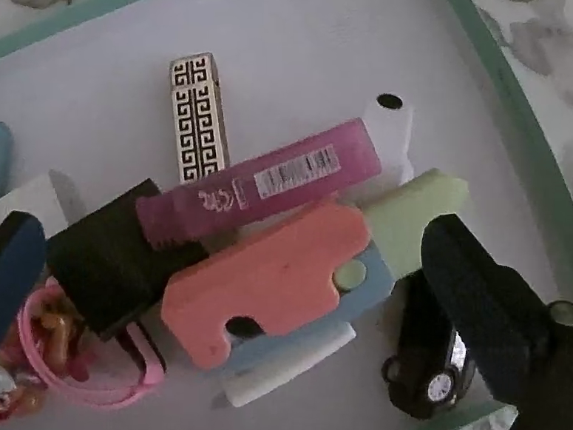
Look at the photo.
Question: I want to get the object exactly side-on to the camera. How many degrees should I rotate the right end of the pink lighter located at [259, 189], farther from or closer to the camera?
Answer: Turn it farther from the camera by 9°

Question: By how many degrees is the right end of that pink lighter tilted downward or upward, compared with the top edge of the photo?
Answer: Up by 20°

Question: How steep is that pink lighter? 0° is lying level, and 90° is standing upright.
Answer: 5°

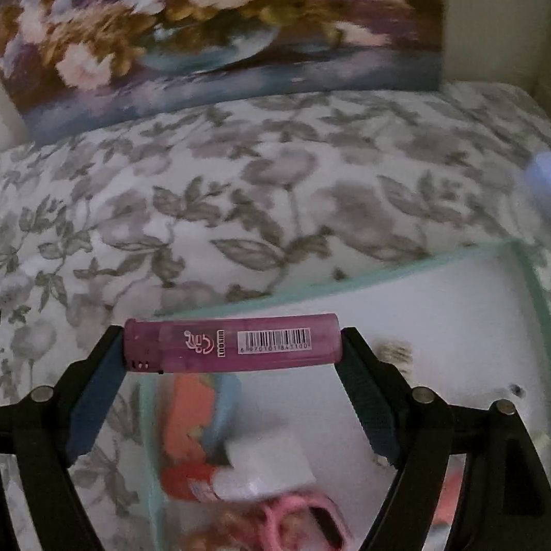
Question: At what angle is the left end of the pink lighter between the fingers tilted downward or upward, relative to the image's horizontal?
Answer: Down by 2°

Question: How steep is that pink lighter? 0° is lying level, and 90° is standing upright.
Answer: 16°

